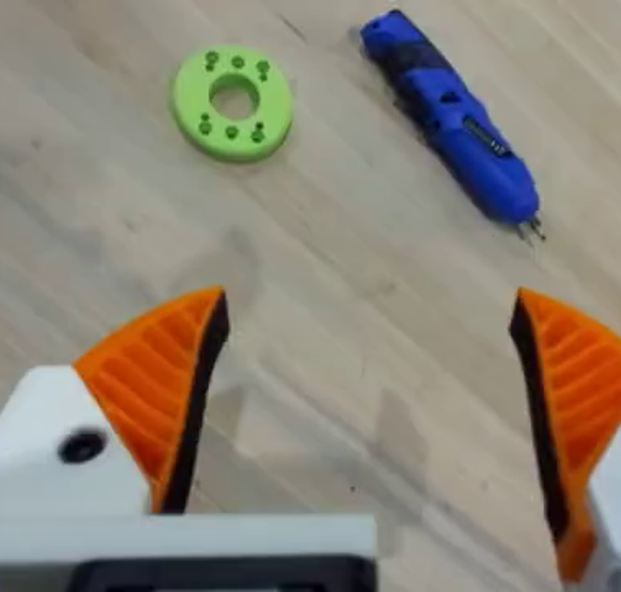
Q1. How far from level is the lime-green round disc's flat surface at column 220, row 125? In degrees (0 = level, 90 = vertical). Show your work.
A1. Normal (right, down, forward): (0.16, -0.16, -0.97)
Up: (0.19, -0.17, -0.97)
Result: 2°

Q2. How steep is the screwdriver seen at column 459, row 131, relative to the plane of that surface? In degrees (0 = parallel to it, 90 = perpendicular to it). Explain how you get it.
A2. Ends: upper column 375, row 16; lower column 539, row 241
Axis, lower to upper (right, down, forward): (-0.59, -0.81, 0.03)
Other normal: (0.16, -0.16, -0.97)
Result: 0°

